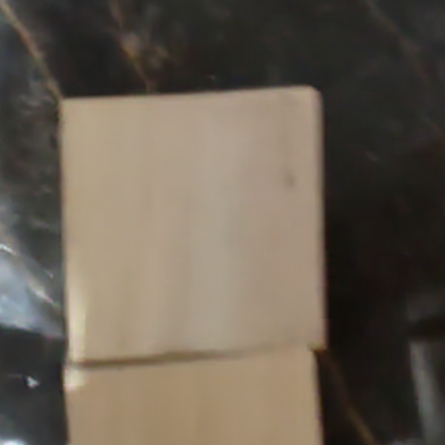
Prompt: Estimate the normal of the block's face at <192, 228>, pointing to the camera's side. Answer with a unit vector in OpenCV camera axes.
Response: [0.19, -0.04, -0.98]

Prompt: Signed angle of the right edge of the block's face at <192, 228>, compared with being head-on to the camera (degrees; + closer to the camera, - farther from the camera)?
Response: -9

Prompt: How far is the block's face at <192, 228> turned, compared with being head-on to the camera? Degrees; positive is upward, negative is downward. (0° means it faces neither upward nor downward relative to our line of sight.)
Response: 2

